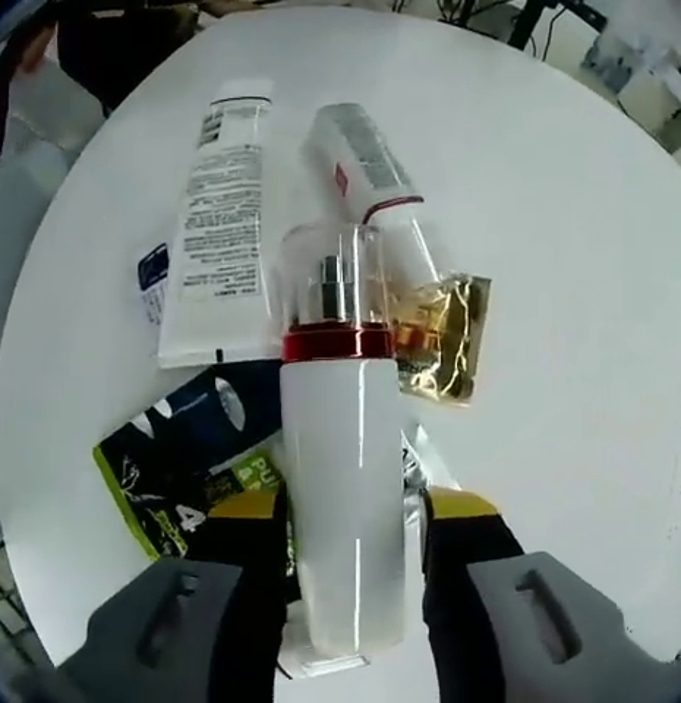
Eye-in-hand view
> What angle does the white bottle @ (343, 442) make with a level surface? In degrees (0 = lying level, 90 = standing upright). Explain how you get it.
Ends: upper (334, 224); lower (357, 654)
Axis, lower to upper (right, down, forward): x=-0.04, y=-0.97, z=0.24
Up: x=0.01, y=-0.16, z=-0.99
Result: 4°
